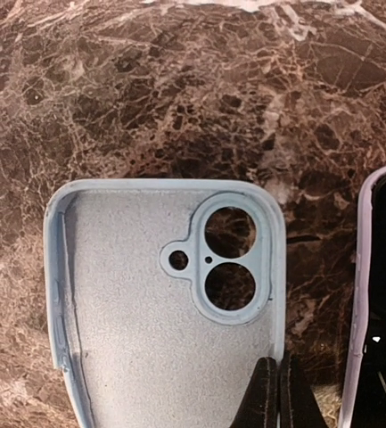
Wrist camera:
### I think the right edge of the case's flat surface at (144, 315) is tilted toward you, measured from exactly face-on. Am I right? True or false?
true

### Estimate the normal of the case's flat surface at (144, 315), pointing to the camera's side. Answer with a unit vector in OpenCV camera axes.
x=-0.24, y=-0.02, z=-0.97

